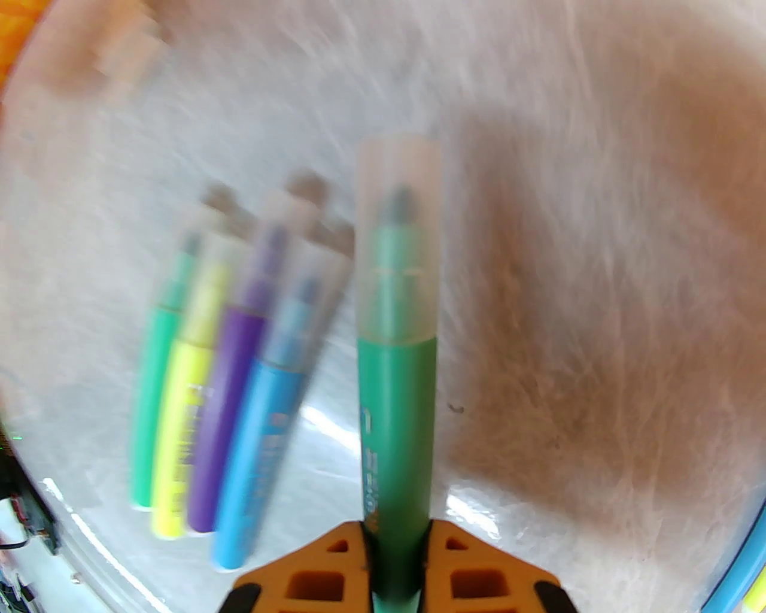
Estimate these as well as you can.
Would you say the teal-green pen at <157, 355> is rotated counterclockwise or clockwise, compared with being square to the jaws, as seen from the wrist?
CW.

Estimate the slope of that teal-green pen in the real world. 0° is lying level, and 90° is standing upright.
3°.

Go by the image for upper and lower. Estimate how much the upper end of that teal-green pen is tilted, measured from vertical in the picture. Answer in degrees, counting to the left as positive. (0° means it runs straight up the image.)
-12

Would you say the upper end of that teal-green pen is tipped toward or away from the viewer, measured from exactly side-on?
Toward.

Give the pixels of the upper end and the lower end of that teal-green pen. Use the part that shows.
<202, 204> and <137, 508>

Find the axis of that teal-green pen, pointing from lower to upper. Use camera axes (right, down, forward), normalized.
[0.37, -0.92, -0.10]

